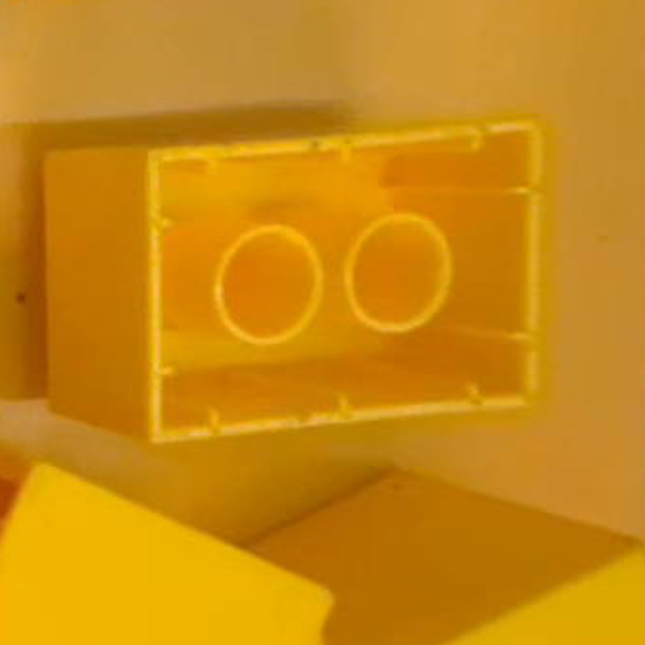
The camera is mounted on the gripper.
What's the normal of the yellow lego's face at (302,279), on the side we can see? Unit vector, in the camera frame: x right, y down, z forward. (0.68, 0.08, -0.73)
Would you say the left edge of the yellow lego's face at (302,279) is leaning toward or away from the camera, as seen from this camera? Toward.
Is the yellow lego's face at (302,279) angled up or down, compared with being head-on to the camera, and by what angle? 4 deg down.
